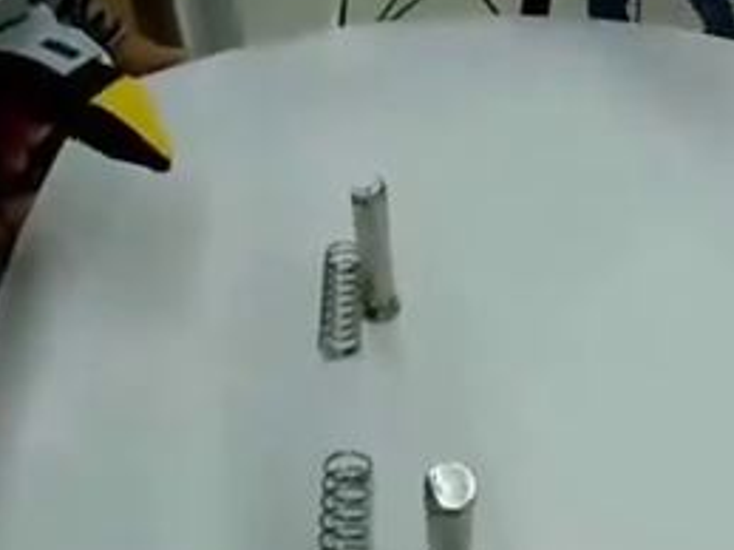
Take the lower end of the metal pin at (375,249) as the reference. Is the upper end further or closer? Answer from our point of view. closer
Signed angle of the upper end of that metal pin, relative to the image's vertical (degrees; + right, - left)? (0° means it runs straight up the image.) -8
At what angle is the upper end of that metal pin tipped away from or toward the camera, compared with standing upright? 2 deg toward
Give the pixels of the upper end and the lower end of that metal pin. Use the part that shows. (365,179) and (385,319)
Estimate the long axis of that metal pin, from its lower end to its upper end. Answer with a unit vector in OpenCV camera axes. (-0.13, -0.72, -0.68)
